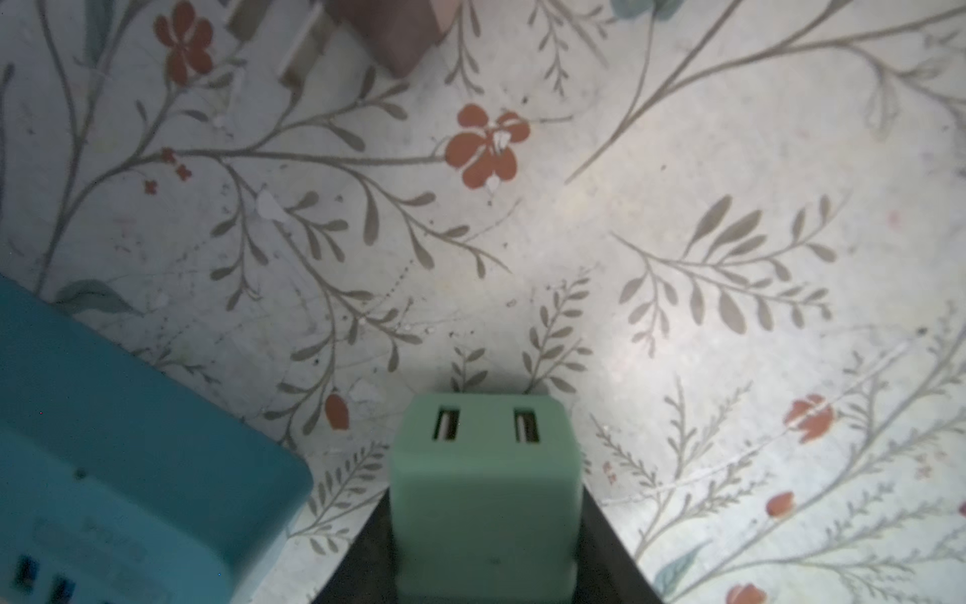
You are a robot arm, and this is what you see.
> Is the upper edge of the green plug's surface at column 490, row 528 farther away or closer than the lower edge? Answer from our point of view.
Closer.
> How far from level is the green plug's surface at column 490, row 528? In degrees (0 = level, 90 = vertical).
4°.
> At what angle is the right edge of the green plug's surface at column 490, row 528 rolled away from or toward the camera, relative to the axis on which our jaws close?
2° toward the camera.
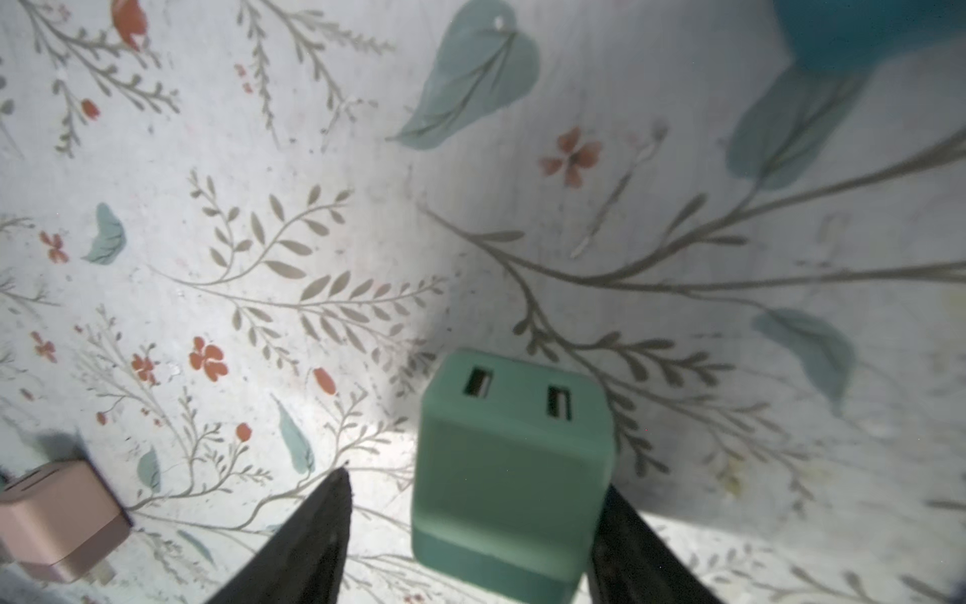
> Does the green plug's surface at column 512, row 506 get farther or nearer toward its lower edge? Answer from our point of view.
Farther.
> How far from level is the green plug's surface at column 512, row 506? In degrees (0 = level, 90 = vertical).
6°.
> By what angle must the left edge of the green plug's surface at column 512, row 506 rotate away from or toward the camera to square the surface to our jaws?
Turn it 13° toward the camera.
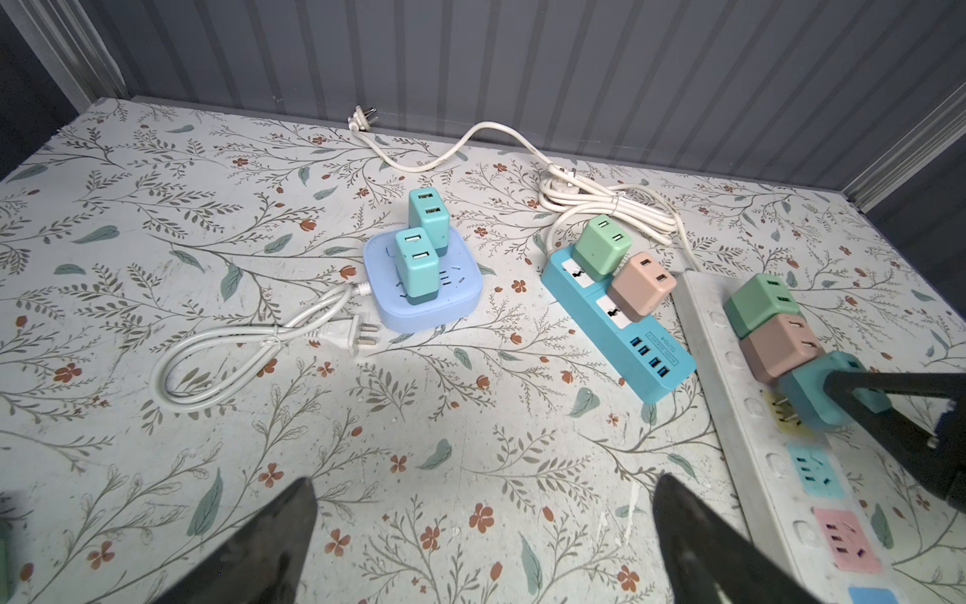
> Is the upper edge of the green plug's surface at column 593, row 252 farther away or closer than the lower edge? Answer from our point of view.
Closer.
